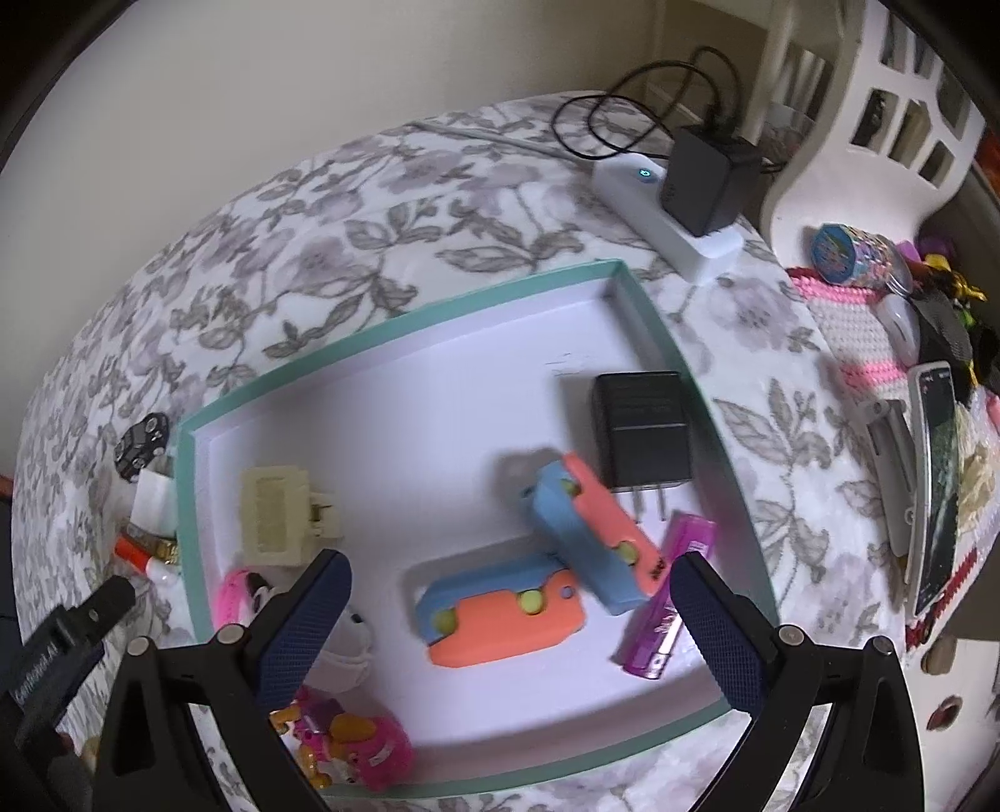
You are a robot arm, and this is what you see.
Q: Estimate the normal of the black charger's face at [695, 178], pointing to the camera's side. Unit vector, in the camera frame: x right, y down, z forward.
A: x=-0.84, y=0.52, z=-0.11
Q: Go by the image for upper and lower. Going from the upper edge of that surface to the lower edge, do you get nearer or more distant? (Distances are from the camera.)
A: More distant.
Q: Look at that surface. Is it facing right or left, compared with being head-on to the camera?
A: Left.
